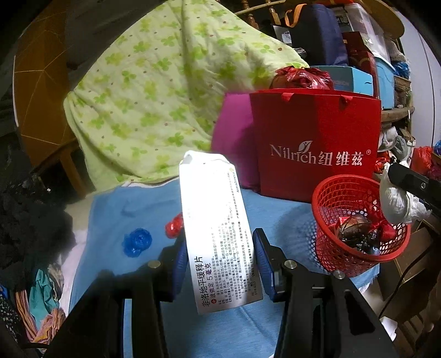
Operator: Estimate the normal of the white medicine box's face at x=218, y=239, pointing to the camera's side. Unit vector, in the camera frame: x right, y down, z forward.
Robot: x=0.21, y=-0.41, z=-0.89
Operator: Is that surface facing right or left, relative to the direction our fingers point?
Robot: Right.
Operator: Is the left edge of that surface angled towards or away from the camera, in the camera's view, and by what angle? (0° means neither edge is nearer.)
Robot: Towards by 12°.
